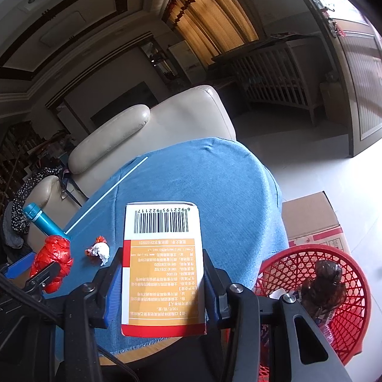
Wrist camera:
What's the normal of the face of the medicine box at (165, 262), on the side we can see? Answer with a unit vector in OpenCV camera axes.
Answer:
[0.07, -0.55, -0.83]
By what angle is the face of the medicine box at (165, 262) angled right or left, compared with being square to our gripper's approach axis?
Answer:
6 degrees left
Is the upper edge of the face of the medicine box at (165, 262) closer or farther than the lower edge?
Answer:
Farther
